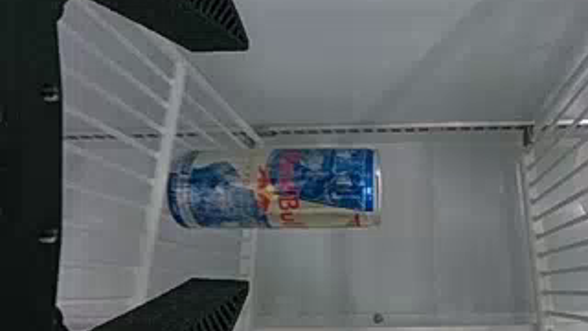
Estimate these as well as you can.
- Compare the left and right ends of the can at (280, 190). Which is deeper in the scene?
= Left
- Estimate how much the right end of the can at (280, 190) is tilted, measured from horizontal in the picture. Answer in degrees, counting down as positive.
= -1
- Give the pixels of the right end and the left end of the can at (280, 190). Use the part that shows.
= (379, 188) and (167, 192)
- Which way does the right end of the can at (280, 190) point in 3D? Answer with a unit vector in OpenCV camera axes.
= (0.96, -0.02, -0.28)
